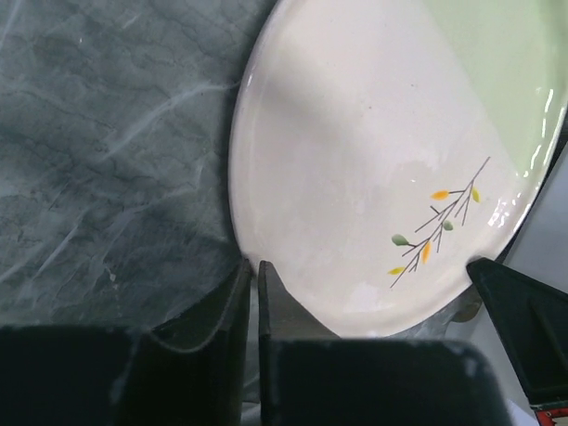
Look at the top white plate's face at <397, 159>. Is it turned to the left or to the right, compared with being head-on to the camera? Right
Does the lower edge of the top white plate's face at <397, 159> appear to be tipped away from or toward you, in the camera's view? Away
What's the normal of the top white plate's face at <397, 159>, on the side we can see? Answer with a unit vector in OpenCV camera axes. [0.48, 0.33, -0.81]
